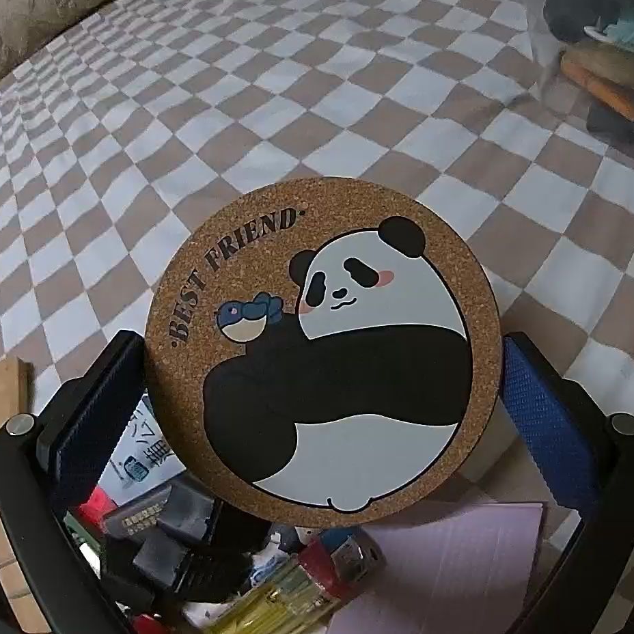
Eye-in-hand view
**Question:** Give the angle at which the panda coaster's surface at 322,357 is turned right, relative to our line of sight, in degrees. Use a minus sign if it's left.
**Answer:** -3

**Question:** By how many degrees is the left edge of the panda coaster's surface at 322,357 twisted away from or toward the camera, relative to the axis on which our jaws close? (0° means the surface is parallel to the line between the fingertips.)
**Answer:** 3° away

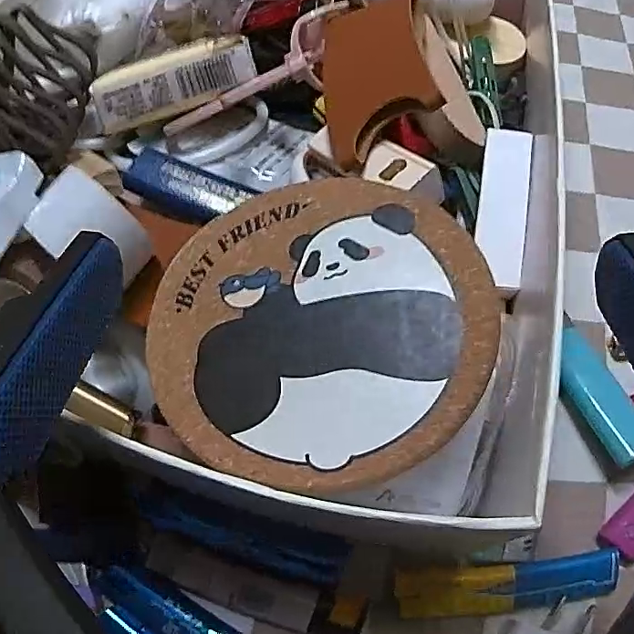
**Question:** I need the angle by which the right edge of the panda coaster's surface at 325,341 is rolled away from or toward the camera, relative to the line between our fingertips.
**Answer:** 10° toward

